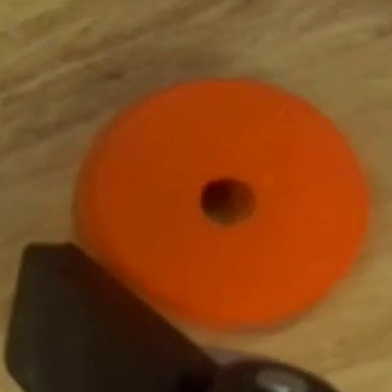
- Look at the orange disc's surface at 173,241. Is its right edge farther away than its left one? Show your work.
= Normal (right, down, forward): (0.26, -0.06, -0.96)
Result: Yes.
